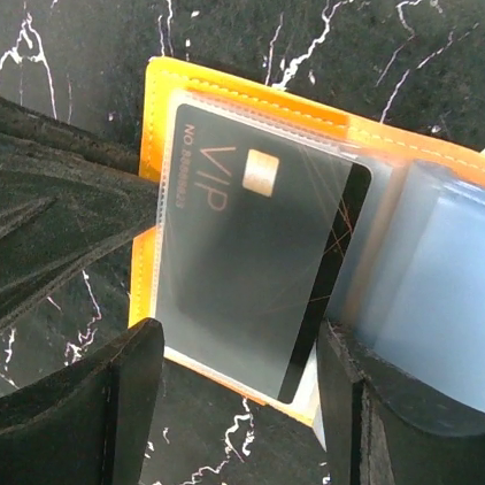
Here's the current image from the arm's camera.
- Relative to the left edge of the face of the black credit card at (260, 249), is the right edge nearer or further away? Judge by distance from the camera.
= nearer
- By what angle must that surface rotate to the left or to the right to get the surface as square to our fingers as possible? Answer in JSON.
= {"turn": "right", "degrees": 25}
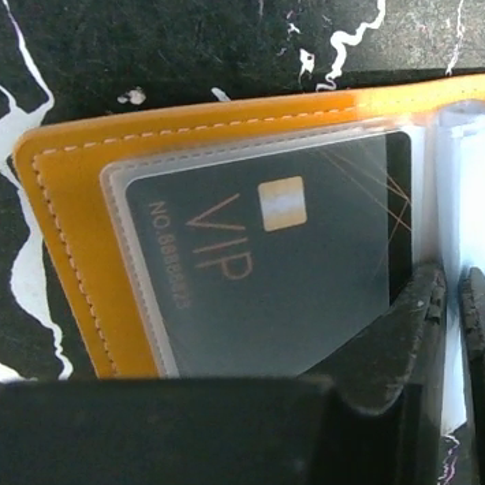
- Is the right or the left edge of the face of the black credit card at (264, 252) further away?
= right
